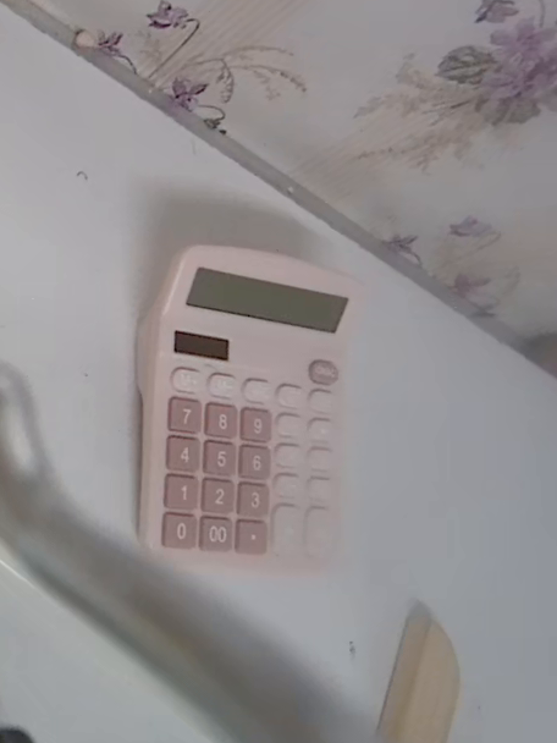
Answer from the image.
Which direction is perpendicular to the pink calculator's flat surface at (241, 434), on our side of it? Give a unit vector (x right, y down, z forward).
[0.71, -0.05, -0.70]
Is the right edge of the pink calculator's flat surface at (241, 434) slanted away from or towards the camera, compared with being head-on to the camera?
Away from the camera.
